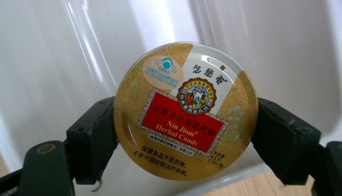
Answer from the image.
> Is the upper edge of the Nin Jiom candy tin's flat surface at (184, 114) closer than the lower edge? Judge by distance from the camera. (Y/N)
Y
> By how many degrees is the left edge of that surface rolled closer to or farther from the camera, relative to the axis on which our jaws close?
Closer by 1°.
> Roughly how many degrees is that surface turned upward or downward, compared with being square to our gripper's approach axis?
Up by 4°.
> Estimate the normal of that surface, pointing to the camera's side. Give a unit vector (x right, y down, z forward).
x=0.03, y=0.24, z=-0.97
